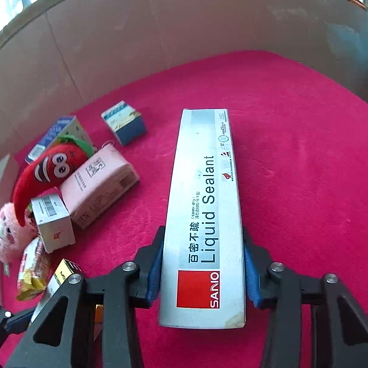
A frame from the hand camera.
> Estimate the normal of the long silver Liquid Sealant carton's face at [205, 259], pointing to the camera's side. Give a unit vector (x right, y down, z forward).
(-0.13, -0.60, -0.79)
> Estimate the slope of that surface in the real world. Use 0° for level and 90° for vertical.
6°.
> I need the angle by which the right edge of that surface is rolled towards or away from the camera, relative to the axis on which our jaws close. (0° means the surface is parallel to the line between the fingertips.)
Towards by 4°.
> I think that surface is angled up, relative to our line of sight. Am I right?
Yes.
